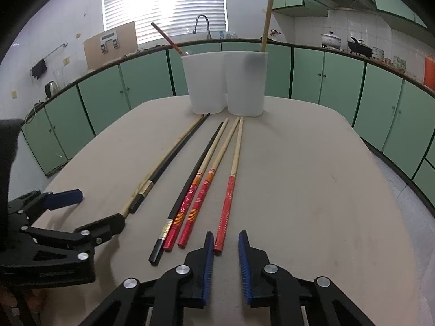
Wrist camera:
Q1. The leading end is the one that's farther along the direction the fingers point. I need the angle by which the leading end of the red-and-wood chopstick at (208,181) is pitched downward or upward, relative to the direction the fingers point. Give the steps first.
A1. Ends: upper (238,117); lower (179,246)
Axis, lower to upper (right, down, forward): (0.27, -0.58, 0.77)
Fingers: (0.04, -0.09, 0.99)
Result: 31° upward

